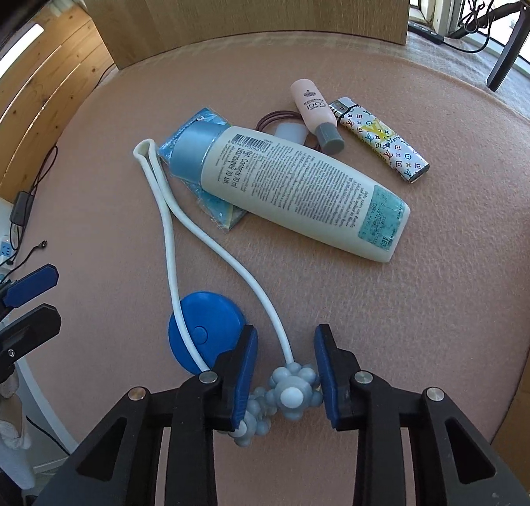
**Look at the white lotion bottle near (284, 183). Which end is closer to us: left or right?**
right

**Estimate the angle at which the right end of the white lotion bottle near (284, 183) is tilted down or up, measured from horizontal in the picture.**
22° down

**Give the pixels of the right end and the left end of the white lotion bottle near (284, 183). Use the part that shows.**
(400, 239) and (163, 142)

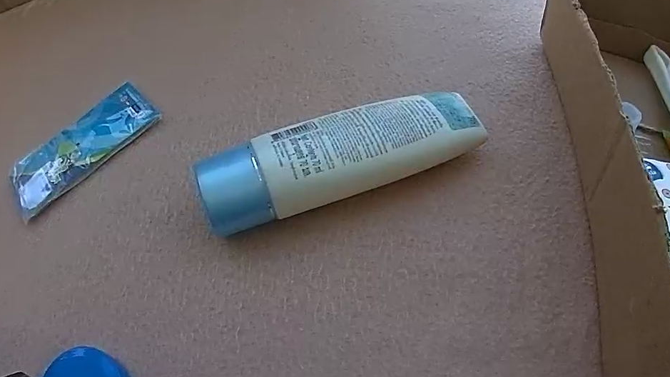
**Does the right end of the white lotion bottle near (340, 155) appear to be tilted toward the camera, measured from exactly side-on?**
no

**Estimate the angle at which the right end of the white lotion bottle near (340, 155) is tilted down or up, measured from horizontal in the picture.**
18° up

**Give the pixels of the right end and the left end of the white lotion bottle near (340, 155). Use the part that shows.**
(480, 113) and (203, 205)

